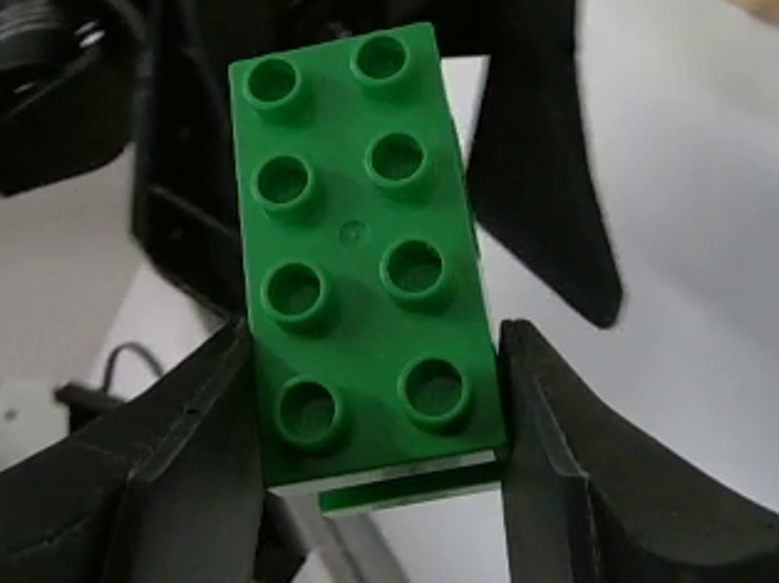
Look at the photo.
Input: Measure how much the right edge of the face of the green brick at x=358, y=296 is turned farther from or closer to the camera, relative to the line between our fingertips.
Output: 7° closer to the camera
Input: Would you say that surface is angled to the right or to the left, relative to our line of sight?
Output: To the left
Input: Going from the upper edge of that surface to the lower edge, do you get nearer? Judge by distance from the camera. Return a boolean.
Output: True
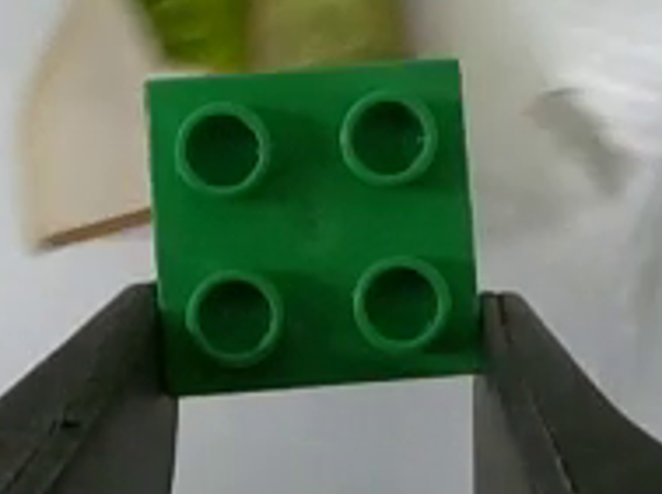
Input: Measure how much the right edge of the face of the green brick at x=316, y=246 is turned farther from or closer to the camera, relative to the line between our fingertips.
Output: 1° farther from the camera
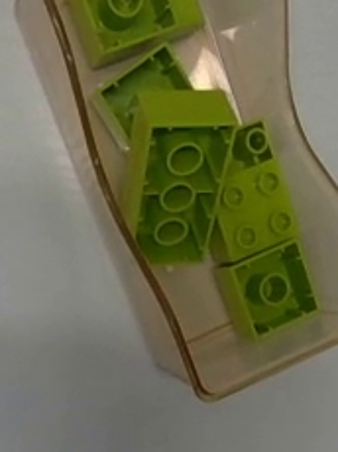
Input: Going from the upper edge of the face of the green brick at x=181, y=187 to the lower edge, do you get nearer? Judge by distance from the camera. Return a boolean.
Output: False
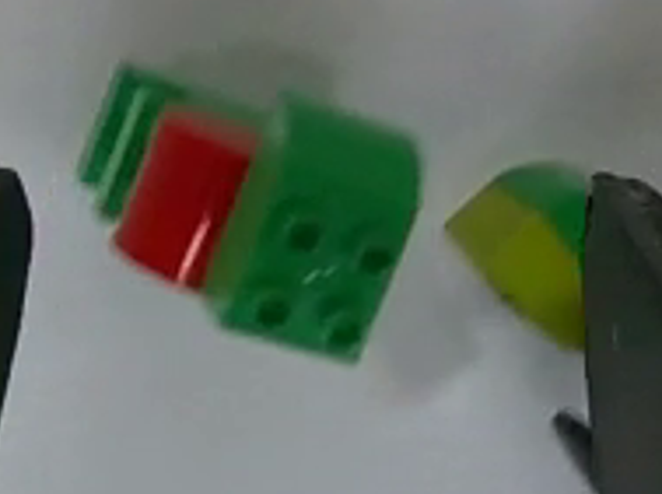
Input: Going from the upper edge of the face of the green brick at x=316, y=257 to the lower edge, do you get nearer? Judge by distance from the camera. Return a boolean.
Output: False
